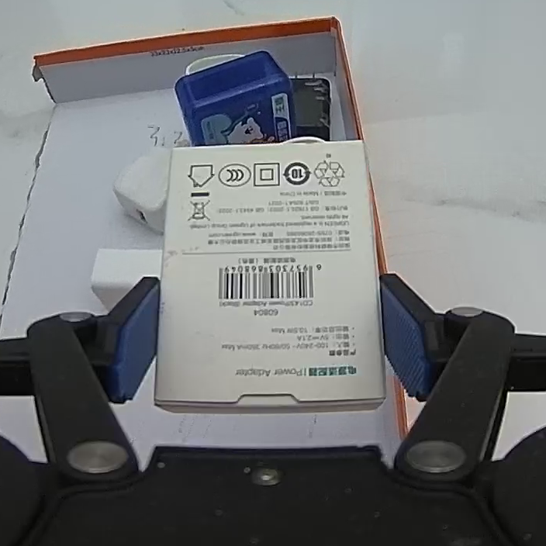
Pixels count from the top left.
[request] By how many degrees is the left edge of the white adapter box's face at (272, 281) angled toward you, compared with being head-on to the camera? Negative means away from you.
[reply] -3
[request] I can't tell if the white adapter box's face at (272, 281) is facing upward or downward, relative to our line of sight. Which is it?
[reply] Upward
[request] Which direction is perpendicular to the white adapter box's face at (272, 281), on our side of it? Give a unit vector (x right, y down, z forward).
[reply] [-0.04, -0.33, -0.94]
